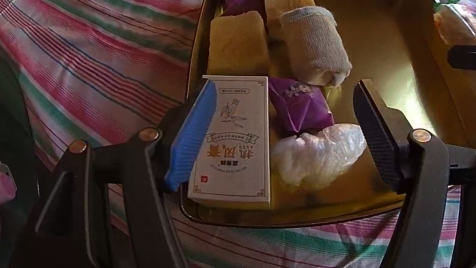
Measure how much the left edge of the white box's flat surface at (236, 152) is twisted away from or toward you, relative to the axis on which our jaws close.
toward me by 1 degree
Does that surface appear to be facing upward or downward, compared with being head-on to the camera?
upward
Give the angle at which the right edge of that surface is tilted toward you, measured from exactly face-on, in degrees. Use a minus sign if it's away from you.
7
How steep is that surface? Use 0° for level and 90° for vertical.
3 degrees
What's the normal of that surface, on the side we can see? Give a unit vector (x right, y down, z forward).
[-0.11, -0.35, -0.93]
